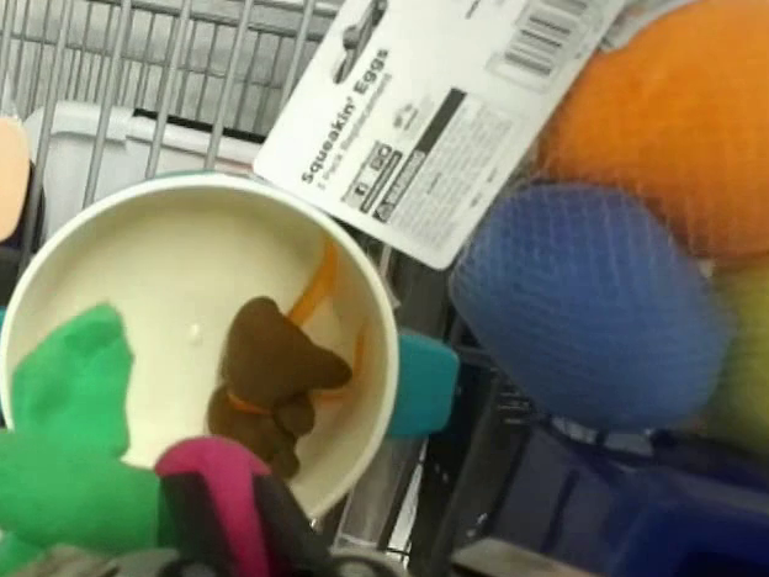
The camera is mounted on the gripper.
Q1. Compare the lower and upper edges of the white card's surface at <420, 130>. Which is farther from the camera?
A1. Upper

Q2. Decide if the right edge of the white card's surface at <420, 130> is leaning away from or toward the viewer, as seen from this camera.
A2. Toward

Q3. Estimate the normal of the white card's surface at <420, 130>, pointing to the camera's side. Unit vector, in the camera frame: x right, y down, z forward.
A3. (-0.23, -0.10, -0.97)

